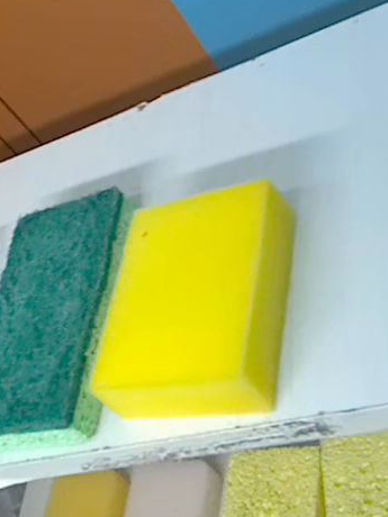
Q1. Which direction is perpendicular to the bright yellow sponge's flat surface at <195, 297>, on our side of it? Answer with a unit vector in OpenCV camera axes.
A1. x=-0.51, y=-0.54, z=-0.67

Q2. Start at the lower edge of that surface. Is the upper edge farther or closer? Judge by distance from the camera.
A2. farther

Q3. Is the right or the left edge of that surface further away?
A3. the left edge

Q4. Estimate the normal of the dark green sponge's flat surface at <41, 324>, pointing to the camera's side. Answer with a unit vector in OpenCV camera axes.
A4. x=-0.50, y=-0.54, z=-0.68

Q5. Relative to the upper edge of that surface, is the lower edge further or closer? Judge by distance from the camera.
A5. closer

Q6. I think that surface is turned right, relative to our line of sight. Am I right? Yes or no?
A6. no

